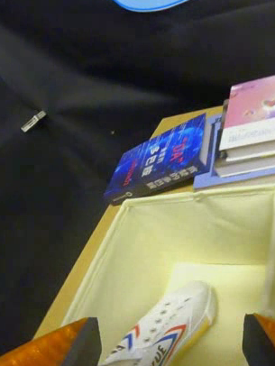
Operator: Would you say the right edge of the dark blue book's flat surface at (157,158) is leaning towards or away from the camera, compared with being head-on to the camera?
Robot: towards the camera
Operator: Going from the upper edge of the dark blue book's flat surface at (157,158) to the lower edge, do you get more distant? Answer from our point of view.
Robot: no
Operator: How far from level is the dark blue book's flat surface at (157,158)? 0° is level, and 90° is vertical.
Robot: 7°
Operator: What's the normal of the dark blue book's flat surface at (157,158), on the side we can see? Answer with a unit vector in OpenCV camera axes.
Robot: [-0.69, -0.56, -0.45]
